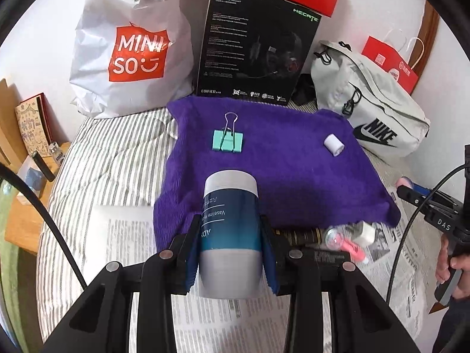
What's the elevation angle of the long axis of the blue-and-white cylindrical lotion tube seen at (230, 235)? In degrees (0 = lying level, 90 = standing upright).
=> 7 degrees
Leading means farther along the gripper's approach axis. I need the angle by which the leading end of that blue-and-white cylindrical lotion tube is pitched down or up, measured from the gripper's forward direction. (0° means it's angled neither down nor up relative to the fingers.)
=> up by 44 degrees
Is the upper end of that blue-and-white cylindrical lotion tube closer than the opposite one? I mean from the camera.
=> no
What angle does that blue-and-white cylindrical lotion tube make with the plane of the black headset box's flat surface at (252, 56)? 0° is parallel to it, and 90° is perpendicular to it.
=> 77 degrees
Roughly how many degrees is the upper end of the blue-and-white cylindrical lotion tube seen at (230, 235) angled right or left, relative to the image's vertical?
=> right by 3 degrees
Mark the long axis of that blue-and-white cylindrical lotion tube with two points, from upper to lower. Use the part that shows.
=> (233, 170) and (227, 299)
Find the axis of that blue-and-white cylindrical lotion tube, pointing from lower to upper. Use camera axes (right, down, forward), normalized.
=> [0.04, -0.87, 0.50]
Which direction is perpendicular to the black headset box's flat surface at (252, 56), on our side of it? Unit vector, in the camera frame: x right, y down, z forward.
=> [0.17, 0.80, -0.57]
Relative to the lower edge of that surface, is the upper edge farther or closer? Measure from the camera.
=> closer
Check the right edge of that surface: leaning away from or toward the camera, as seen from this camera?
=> away from the camera
